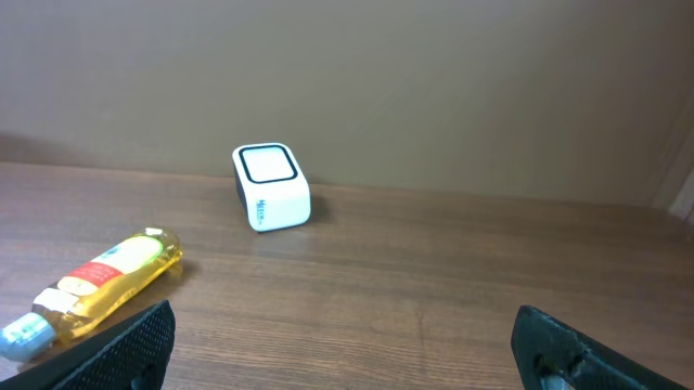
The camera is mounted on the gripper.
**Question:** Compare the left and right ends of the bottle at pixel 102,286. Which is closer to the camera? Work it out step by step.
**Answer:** Ends: left 4,357; right 173,232
Axis, right to left (right, down, forward): [-0.35, 0.46, -0.82]
Result: The left end

